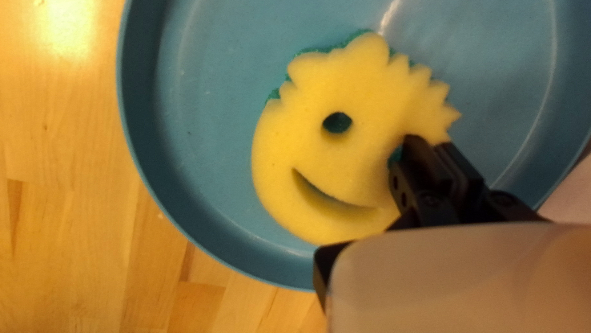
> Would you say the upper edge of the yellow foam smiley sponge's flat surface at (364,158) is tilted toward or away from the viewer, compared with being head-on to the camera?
Toward the viewer.
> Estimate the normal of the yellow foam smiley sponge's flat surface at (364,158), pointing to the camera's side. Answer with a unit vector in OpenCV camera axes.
x=-0.03, y=0.37, z=-0.93
